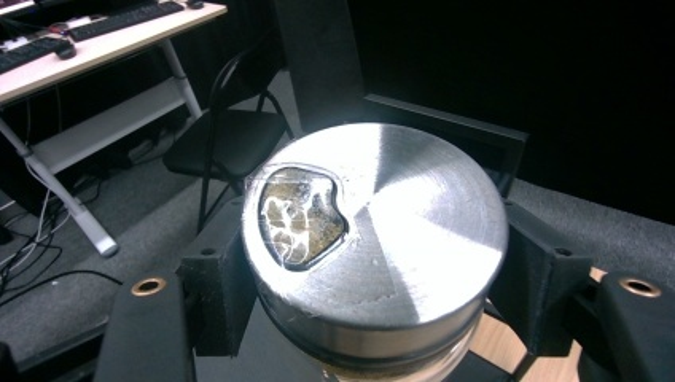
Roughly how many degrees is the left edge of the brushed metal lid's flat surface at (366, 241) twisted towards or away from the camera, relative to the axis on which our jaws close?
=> Away from the camera by 2 degrees.
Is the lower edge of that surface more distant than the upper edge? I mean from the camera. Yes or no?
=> No.
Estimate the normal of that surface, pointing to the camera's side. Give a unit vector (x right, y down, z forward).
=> (-0.04, -0.62, -0.78)
